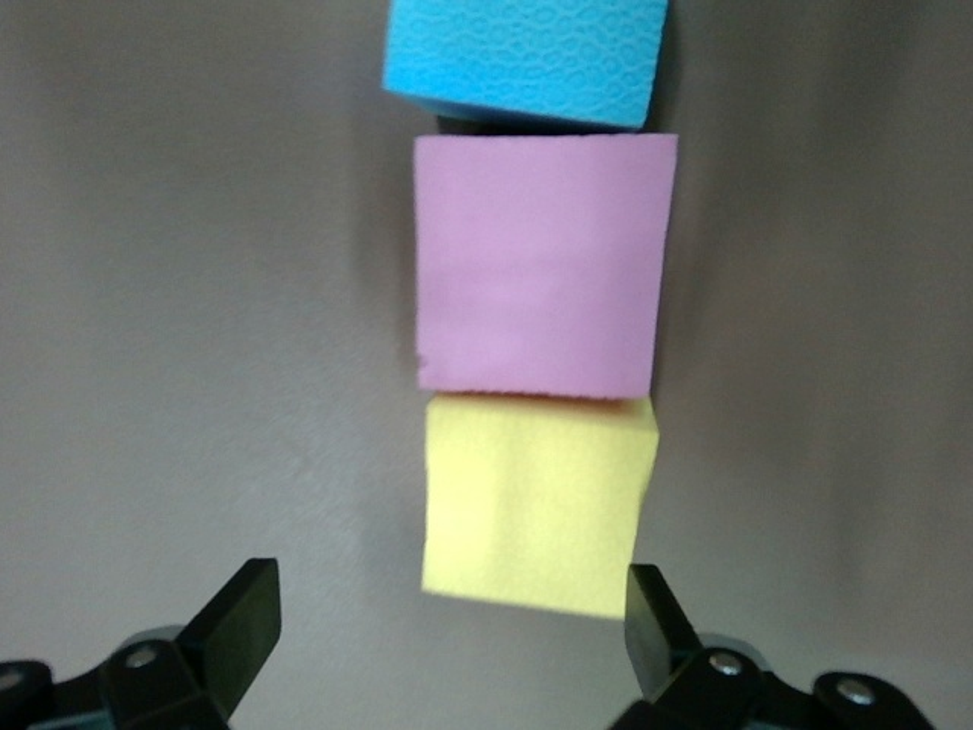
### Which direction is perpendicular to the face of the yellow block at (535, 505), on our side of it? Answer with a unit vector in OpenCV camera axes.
(-0.12, 0.26, -0.96)

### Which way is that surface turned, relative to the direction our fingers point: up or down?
down

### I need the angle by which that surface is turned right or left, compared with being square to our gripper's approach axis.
left by 6 degrees

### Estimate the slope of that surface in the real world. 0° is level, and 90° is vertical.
8 degrees

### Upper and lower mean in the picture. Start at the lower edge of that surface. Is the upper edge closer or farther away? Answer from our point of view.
closer

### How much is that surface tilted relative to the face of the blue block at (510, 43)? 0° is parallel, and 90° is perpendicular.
5 degrees

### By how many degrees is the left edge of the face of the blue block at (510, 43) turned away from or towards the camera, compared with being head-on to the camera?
away by 1 degree

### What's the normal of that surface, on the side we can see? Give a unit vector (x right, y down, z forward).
(-0.05, 0.31, -0.95)

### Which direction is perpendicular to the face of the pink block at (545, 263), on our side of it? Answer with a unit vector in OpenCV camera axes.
(-0.11, 0.31, -0.94)

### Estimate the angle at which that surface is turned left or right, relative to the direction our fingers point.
left by 6 degrees

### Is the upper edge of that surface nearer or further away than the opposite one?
nearer

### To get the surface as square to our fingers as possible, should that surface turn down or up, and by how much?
turn it up by 14 degrees

